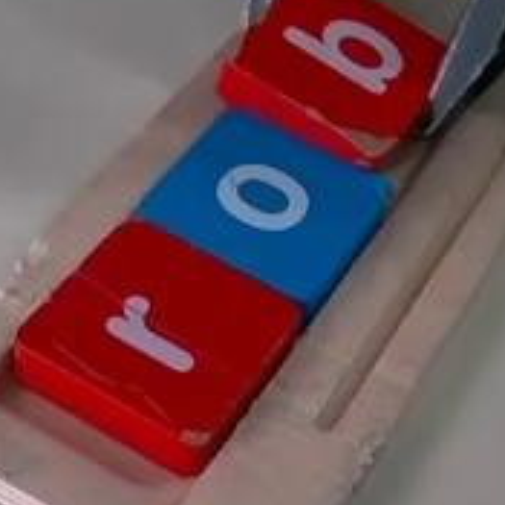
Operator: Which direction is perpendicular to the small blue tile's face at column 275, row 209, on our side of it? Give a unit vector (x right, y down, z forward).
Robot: [0.23, -0.66, -0.72]
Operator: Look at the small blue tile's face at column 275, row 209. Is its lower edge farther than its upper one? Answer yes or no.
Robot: No.
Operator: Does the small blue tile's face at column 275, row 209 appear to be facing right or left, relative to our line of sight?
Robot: Right.
